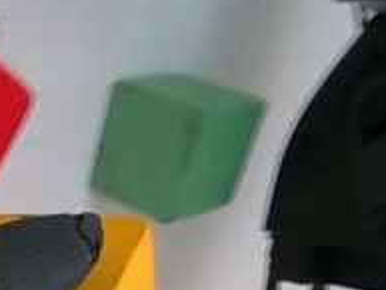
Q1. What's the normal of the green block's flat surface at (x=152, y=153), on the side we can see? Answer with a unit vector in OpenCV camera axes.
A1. (-0.42, 0.10, -0.90)

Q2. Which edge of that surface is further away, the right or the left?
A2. the left edge

